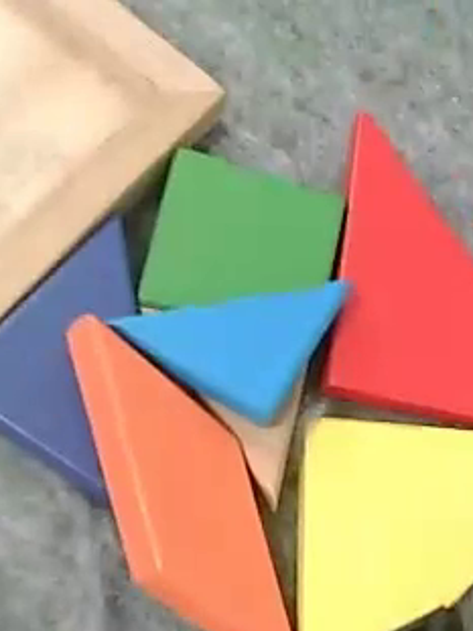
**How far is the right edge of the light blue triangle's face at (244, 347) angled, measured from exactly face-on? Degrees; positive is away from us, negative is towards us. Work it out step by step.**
Normal (right, down, forward): [0.07, -0.36, -0.93]
Result: 5

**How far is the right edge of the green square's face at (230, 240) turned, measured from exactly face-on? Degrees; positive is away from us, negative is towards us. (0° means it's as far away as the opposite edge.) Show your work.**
Normal (right, down, forward): [0.11, -0.37, -0.92]
Result: 7

